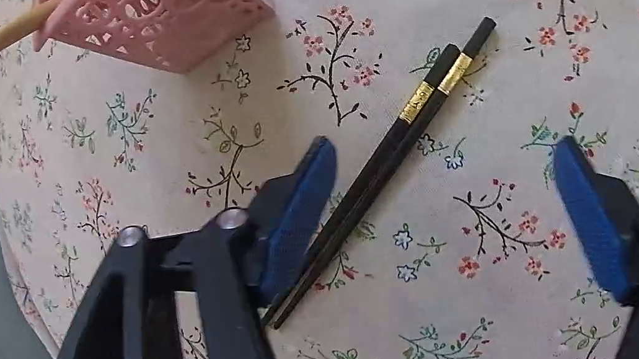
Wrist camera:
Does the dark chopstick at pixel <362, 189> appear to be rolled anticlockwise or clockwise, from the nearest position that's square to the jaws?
Clockwise.
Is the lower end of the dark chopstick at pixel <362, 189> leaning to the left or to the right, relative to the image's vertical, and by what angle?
Left by 32 deg.
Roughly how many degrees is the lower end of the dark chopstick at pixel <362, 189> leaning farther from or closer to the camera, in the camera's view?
Farther by 19 deg.
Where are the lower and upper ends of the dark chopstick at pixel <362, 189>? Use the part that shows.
<273, 331> and <453, 44>
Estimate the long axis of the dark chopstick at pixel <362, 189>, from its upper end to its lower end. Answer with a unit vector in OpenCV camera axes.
x=-0.50, y=0.81, z=0.30
